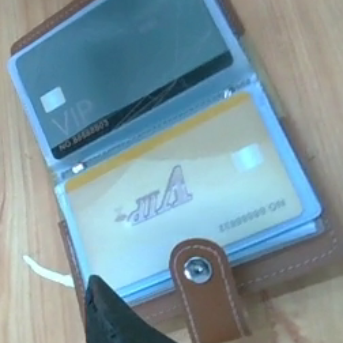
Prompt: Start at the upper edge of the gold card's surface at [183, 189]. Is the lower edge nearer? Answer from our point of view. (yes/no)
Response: Yes

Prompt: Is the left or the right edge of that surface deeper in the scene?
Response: The left edge

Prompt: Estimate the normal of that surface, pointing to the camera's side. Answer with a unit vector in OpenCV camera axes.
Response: x=-0.31, y=-0.24, z=-0.92

